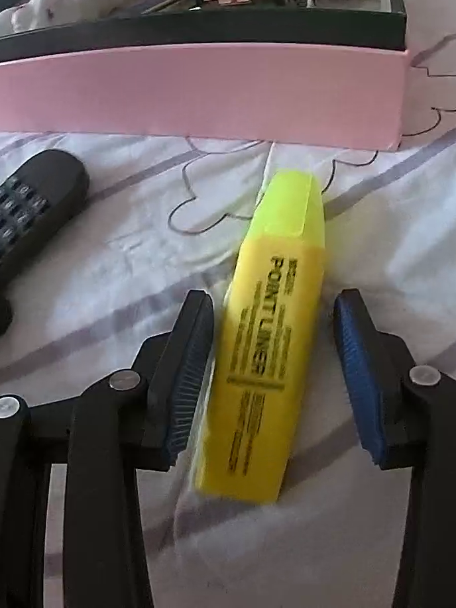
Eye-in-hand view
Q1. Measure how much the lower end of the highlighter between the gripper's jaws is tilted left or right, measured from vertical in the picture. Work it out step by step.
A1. Ends: lower (237, 503); upper (296, 169)
Result: left by 10 degrees

